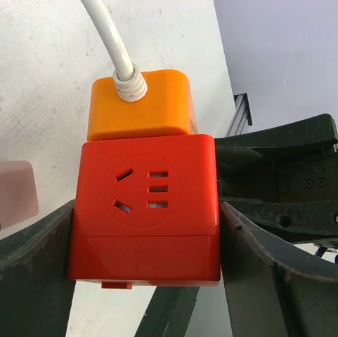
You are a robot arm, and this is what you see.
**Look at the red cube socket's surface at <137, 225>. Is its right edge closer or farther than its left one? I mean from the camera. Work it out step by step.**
Normal (right, down, forward): (-0.08, -0.35, -0.93)
Result: closer

